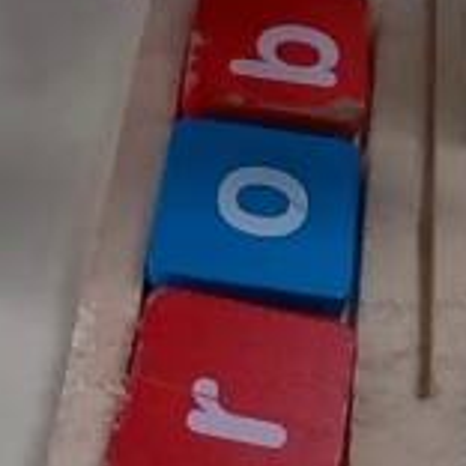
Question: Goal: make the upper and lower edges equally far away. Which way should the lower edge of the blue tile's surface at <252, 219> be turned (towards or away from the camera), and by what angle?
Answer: Turn it away from the camera by 37°.

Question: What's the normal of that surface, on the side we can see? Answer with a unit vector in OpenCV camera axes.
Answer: [0.07, -0.60, -0.80]

